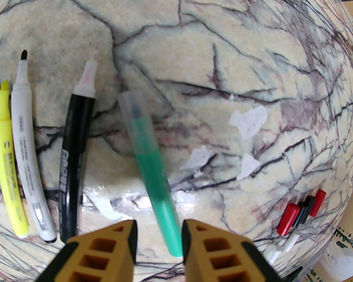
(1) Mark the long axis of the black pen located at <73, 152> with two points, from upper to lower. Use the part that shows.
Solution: <92, 61> and <69, 243>
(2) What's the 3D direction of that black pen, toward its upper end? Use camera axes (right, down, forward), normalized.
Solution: [0.25, -0.96, -0.13]
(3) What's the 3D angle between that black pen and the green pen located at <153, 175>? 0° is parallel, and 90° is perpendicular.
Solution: 29 degrees.
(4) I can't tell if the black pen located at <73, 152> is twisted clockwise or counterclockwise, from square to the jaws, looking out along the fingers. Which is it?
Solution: CW.
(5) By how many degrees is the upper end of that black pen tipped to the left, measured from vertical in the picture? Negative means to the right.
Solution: -7
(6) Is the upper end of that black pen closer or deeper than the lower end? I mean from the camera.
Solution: Closer.
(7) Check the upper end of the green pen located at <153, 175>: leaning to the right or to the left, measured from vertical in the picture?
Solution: Left.
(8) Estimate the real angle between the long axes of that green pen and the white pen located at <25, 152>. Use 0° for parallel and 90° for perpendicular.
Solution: 14 degrees.
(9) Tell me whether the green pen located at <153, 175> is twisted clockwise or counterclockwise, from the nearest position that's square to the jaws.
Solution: CCW.
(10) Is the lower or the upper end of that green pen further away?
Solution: Lower.
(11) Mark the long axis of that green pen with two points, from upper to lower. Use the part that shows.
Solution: <129, 90> and <180, 256>
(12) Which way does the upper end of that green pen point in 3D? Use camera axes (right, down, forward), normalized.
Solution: [-0.23, -0.94, -0.26]
